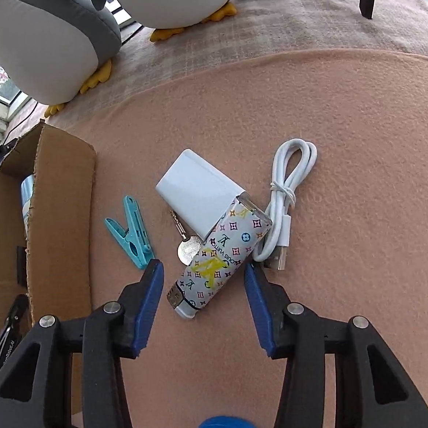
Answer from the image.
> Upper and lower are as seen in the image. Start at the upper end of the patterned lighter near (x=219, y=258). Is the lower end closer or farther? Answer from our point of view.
farther
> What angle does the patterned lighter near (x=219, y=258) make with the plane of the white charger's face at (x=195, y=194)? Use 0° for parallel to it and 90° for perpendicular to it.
16 deg
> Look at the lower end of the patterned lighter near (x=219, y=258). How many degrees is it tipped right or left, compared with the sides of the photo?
left by 36 deg
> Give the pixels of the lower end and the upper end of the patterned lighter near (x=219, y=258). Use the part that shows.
(x=177, y=312) and (x=259, y=201)
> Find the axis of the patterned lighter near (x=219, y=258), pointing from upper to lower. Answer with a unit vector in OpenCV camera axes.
x=-0.50, y=0.79, z=0.34
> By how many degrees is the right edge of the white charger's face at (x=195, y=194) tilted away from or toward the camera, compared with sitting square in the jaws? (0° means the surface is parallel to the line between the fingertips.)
toward by 23 deg
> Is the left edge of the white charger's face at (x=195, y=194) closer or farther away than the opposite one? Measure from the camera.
farther away
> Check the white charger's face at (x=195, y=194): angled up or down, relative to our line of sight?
up
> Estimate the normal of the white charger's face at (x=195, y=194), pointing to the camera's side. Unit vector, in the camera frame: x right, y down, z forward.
x=-0.34, y=-0.15, z=-0.93
